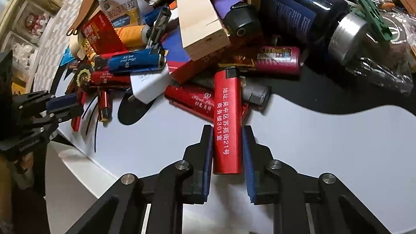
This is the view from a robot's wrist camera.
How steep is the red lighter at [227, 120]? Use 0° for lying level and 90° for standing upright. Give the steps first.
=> Ends: upper [227, 66]; lower [227, 173]
Axis, lower to upper (right, down, forward): x=0.05, y=-0.95, z=0.32
Up: x=-0.41, y=-0.18, z=-0.89
Result: 8 degrees
